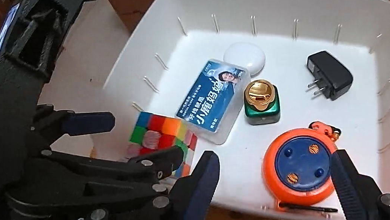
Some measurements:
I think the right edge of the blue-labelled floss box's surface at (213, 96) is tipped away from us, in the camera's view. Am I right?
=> Nope
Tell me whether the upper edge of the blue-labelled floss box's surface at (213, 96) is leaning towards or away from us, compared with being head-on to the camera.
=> Away
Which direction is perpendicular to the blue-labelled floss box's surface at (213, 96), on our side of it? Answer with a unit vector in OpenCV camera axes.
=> x=-0.34, y=-0.43, z=-0.84
